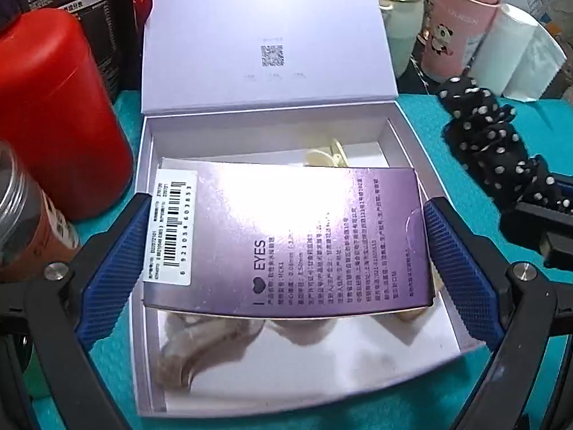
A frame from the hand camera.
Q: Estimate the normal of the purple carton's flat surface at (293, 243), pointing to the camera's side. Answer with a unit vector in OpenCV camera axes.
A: x=0.10, y=-0.25, z=-0.96
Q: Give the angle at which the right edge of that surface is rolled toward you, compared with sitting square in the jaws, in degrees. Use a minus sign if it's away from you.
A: -5
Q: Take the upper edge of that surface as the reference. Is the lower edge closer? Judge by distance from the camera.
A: yes
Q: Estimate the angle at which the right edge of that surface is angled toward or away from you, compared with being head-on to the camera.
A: away by 7°
